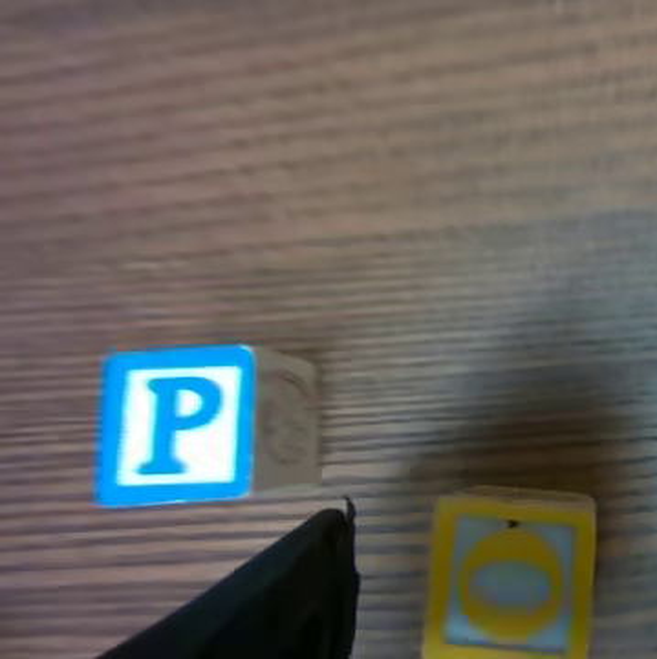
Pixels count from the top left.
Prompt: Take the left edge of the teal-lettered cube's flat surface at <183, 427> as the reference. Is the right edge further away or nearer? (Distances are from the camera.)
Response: nearer

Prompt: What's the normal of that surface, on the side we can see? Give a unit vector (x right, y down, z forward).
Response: (-0.37, -0.20, -0.91)

